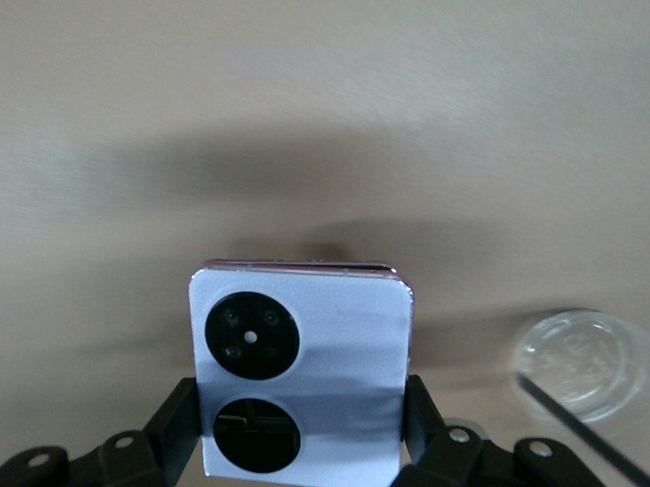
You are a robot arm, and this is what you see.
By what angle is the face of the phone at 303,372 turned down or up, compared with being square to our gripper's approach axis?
Down by 6°
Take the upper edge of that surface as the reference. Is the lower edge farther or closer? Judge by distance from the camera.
Farther
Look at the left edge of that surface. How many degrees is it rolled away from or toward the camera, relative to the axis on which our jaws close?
Away from the camera by 6°
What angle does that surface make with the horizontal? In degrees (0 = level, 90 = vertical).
4°
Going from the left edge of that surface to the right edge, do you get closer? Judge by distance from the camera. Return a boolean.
True
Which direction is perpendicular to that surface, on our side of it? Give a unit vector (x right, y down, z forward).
[-0.09, 0.21, -0.97]
